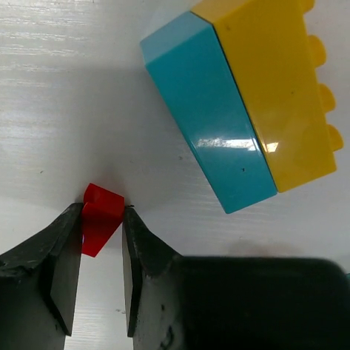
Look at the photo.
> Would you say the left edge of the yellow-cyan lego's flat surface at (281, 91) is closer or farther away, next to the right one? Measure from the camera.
Closer
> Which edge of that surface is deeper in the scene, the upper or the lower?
The lower edge
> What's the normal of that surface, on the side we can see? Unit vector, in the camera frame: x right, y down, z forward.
x=0.16, y=0.56, z=-0.82
